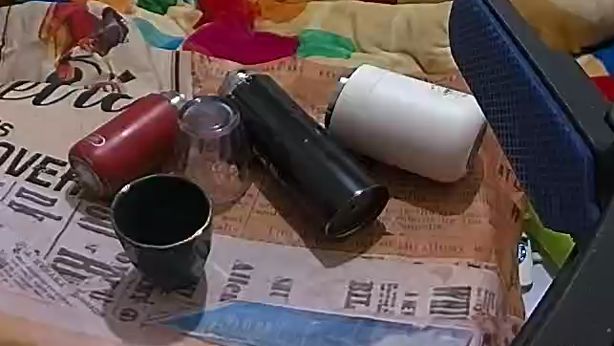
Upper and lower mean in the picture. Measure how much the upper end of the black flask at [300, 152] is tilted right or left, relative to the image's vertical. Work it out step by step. Ends: upper [236, 73]; lower [364, 229]
Result: Left by 39°.
